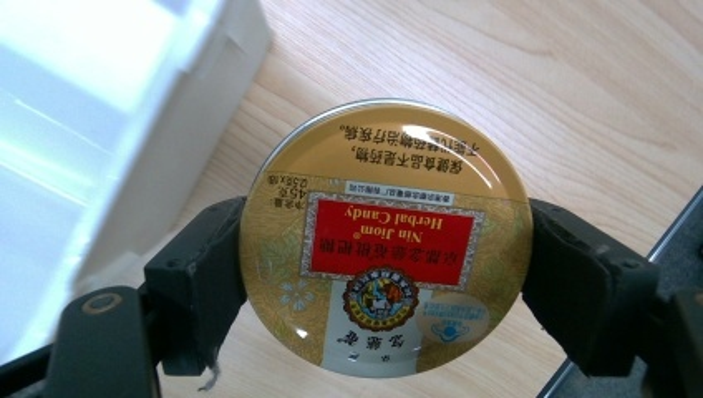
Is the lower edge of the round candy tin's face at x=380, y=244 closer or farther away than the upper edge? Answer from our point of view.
farther away

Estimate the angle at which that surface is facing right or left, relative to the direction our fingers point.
1 degree right

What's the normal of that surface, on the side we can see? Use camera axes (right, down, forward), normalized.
(0.02, 0.25, -0.97)

